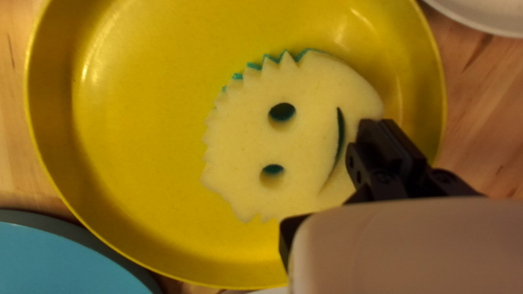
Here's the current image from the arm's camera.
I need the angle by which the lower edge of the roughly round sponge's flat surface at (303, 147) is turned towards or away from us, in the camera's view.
19 deg away from us
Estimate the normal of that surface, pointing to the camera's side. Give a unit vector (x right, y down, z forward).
(0.01, 0.32, -0.95)
